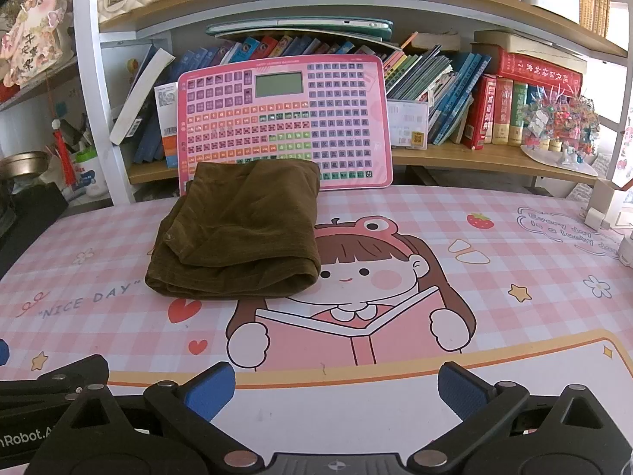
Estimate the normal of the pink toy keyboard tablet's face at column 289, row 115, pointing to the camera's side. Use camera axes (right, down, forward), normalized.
(0.04, 0.09, -0.99)
